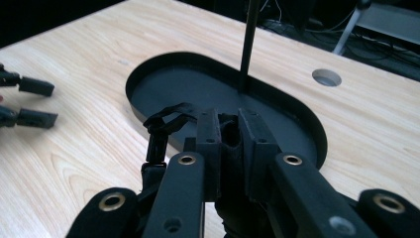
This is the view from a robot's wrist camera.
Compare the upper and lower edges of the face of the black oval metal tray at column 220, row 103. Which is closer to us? the lower edge
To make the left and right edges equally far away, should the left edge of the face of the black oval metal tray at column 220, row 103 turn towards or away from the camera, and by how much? turn it away from the camera by 2°
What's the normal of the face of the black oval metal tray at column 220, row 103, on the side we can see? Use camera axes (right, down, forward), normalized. (0.00, -0.64, -0.77)
